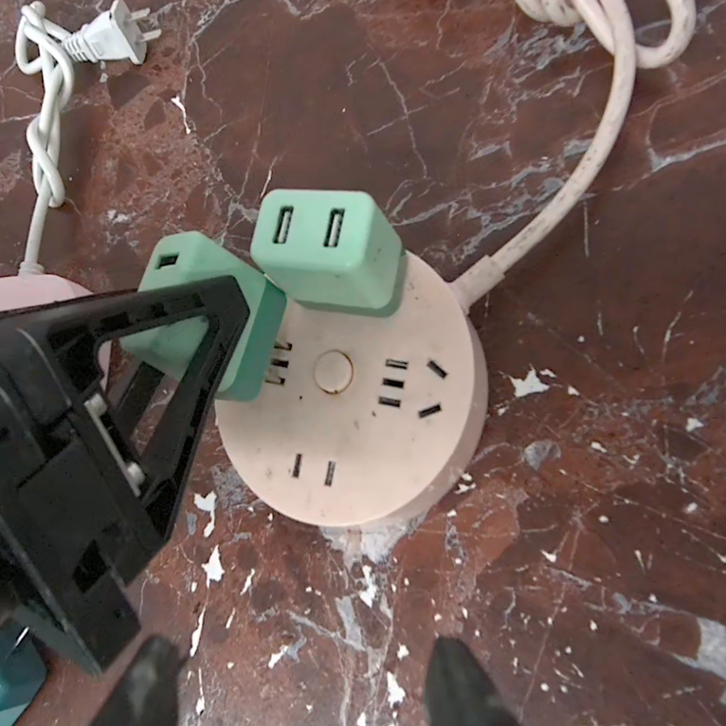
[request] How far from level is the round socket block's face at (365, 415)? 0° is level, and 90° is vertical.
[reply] 2°
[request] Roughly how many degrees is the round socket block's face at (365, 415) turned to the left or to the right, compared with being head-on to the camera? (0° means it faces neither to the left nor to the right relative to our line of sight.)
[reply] 17° left
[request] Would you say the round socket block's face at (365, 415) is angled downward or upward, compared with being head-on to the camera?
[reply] Up
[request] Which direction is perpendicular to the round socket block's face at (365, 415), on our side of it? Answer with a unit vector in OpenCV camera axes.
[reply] [-0.30, -0.20, -0.93]
